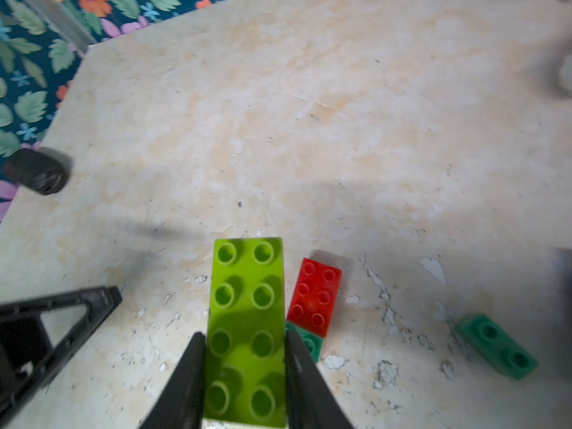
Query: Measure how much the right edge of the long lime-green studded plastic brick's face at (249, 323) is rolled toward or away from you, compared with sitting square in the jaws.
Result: Toward by 9 degrees
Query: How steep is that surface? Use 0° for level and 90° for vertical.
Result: 13 degrees
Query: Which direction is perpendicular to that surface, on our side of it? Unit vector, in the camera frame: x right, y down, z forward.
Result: x=0.01, y=-0.38, z=-0.93
